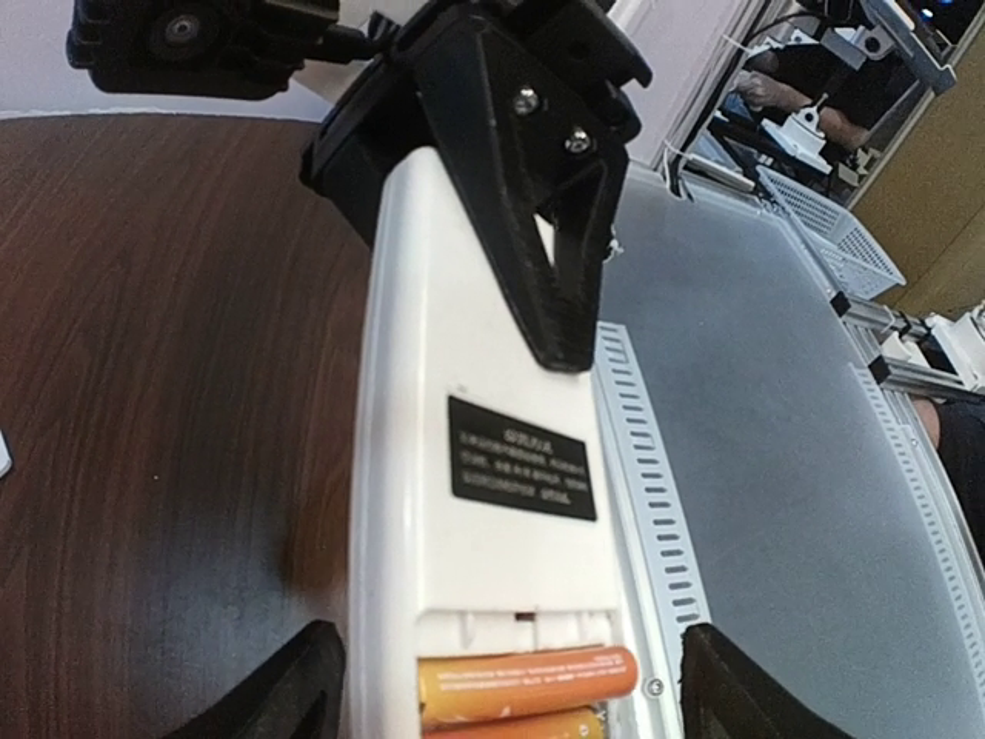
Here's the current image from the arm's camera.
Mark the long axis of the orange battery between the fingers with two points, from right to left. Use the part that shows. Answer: (637,667) and (419,695)
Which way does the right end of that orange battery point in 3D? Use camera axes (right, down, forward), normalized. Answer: (0.84, 0.24, 0.48)
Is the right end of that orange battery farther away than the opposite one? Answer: Yes.
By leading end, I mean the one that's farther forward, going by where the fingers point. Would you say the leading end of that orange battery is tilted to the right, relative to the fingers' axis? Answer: Yes.
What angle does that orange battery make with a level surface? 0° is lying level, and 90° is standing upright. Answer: 16 degrees.
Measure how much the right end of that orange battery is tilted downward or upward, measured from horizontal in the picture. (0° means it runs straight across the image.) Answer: 7 degrees up.
